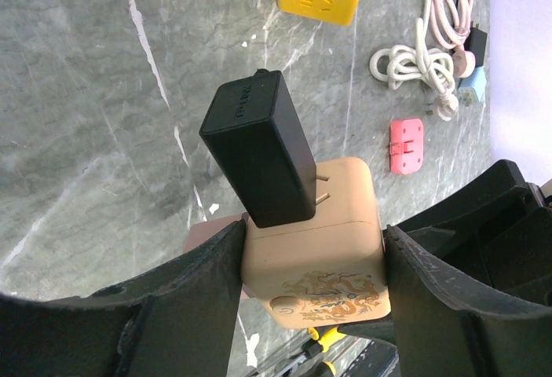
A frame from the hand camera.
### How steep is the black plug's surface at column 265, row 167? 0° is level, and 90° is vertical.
52 degrees

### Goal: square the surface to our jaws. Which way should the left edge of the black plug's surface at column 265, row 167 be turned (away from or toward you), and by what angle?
Turn it 4 degrees away from me

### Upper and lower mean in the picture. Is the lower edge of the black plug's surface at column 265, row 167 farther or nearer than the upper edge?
Farther

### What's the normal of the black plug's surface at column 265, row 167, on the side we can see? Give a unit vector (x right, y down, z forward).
[-0.06, 0.66, -0.75]

